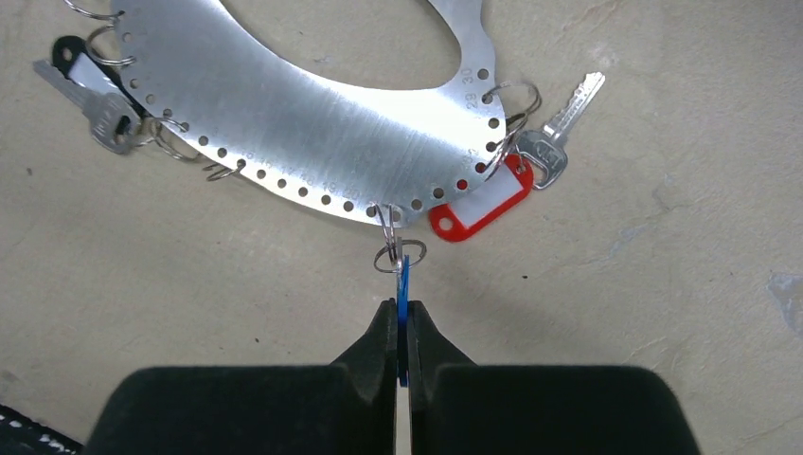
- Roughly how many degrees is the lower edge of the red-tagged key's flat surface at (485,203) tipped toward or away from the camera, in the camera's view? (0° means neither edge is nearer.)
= away from the camera by 2 degrees
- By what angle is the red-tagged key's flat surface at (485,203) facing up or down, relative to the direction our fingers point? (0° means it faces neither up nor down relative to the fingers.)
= up by 41 degrees
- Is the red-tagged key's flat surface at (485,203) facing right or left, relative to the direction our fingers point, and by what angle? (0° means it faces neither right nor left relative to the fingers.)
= left by 9 degrees
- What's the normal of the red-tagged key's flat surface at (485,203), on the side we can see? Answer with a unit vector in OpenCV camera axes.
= (-0.13, 0.09, -0.99)
